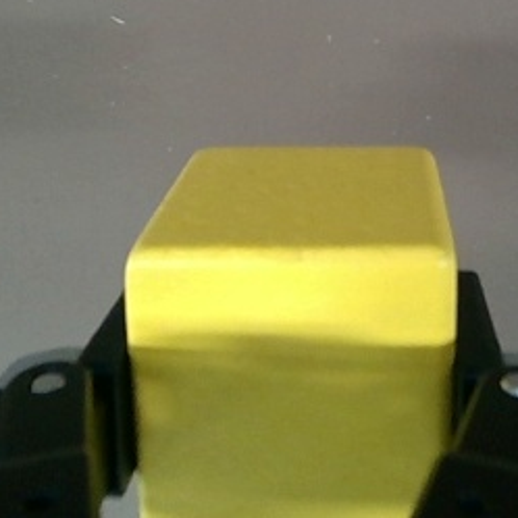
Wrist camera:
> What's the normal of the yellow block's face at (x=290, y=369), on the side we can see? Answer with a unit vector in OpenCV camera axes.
x=-0.08, y=0.35, z=-0.93
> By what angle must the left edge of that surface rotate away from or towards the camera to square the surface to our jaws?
Turn it away from the camera by 2 degrees.
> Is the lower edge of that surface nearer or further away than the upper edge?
Further away.
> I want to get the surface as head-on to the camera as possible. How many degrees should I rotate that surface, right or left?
Turn it right by 3 degrees.
